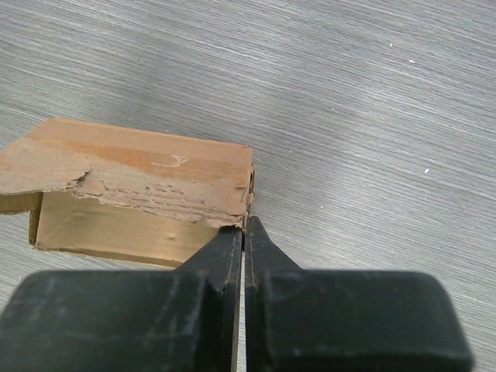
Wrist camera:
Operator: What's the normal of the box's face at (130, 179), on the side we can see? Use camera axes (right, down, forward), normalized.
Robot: (0.10, -0.73, -0.68)
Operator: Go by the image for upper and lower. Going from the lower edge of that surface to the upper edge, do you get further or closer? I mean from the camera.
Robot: Further.
